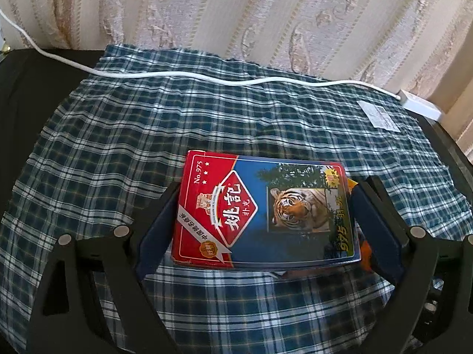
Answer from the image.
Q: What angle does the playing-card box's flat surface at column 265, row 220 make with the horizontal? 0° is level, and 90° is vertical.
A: 12°
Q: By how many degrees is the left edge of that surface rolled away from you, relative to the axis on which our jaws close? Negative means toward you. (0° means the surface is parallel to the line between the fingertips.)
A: -7
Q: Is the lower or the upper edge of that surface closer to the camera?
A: the lower edge
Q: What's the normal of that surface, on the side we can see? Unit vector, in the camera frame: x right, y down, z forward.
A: [0.02, -0.43, -0.90]
